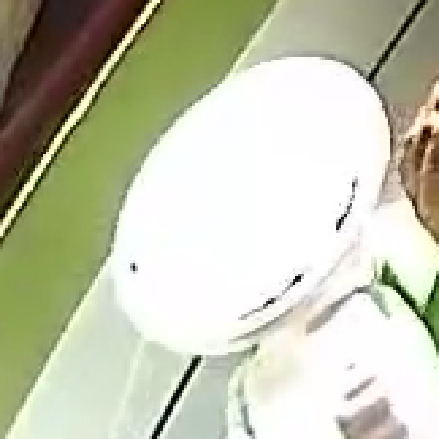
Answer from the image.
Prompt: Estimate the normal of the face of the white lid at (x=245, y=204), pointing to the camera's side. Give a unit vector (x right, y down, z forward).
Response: x=-0.49, y=-0.59, z=-0.64

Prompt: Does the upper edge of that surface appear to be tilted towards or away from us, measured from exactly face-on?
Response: Away from us.

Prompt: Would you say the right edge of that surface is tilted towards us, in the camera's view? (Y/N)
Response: Y

